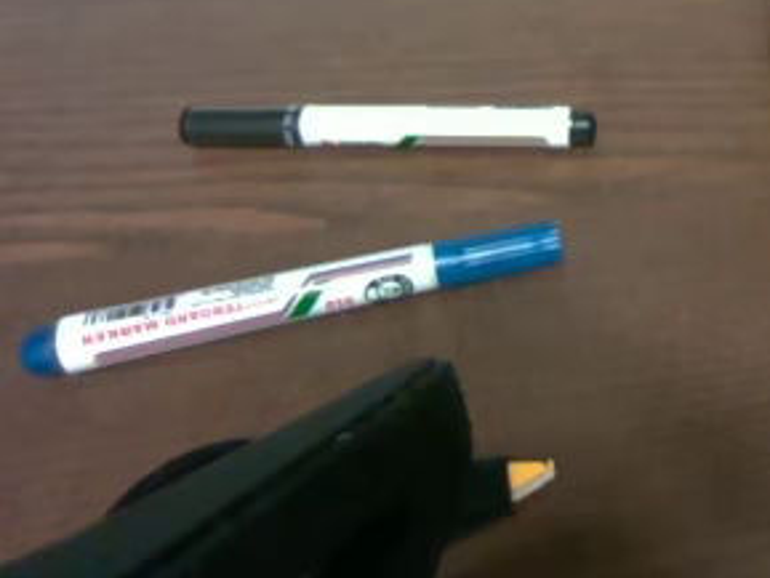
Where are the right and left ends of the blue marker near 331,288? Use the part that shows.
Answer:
561,239 and 21,354
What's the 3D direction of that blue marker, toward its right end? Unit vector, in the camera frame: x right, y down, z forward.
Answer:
x=0.98, y=-0.19, z=-0.11
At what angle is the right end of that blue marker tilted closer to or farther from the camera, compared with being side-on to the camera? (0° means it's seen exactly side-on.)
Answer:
9° closer
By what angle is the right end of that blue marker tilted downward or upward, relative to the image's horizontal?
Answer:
12° up
